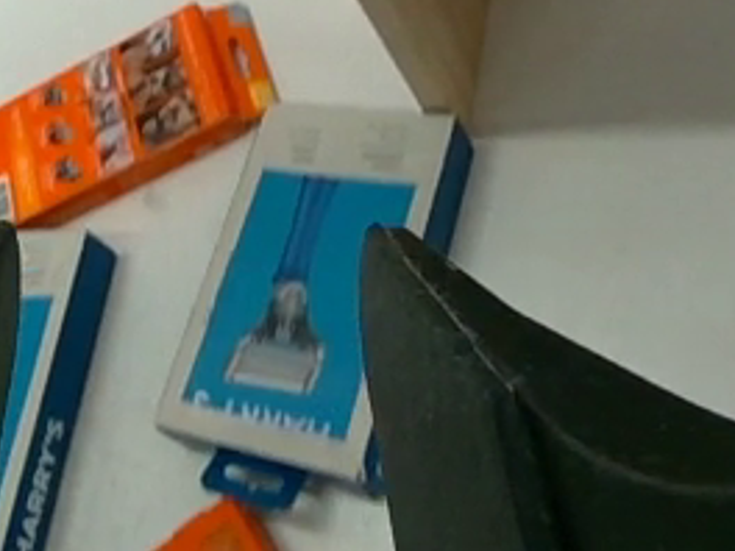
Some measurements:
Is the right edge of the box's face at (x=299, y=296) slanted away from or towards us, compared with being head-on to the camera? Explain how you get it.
Normal (right, down, forward): (-0.32, -0.40, -0.86)
Result: Towards.
